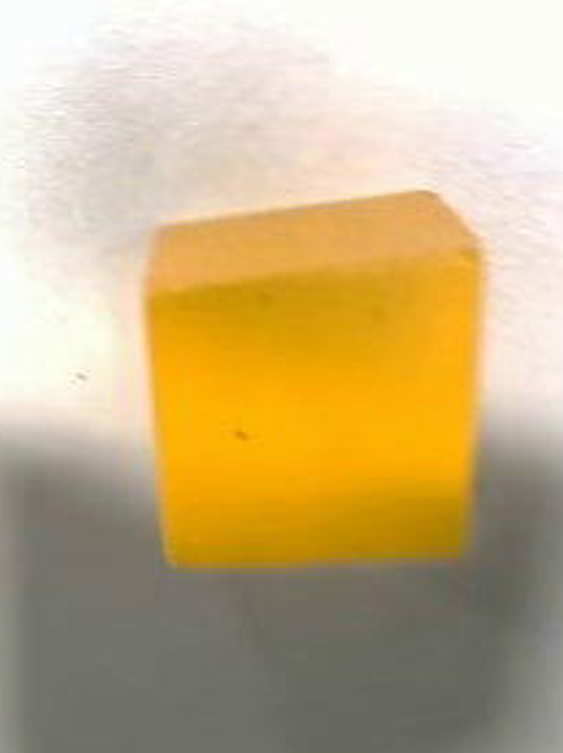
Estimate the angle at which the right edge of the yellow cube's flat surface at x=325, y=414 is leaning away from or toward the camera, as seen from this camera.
6 deg away
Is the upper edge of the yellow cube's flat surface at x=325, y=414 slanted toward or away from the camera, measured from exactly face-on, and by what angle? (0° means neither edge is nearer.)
21 deg toward
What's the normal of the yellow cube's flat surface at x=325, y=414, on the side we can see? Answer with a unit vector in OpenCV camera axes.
(0.07, 0.32, -0.94)
